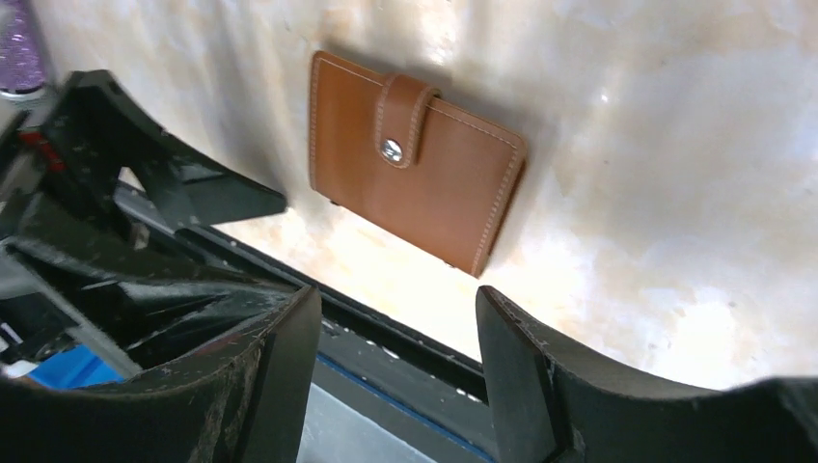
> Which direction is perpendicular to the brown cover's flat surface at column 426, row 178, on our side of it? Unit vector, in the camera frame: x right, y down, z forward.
(-0.56, 0.51, -0.65)
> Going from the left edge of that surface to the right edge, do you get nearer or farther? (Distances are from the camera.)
nearer
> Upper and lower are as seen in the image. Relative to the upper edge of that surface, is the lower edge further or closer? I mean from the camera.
further
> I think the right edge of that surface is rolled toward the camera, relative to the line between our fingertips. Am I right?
yes
